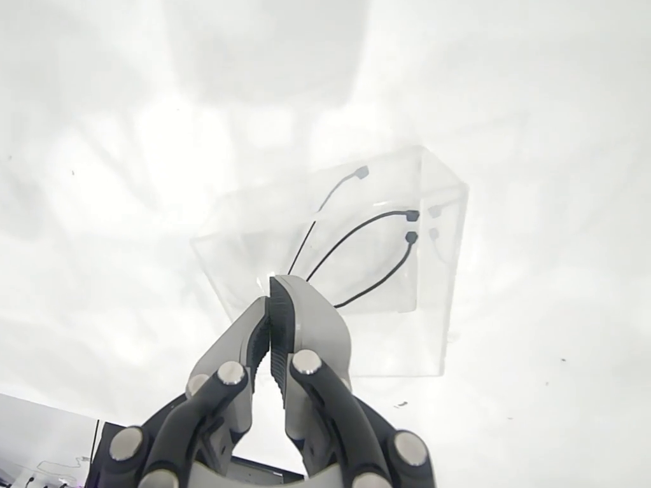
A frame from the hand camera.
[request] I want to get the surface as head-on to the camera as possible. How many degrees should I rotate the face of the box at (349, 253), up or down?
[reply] Turn it up by 32 degrees.
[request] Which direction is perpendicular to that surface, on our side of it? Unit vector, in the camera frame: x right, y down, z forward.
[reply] x=-0.01, y=0.49, z=-0.87
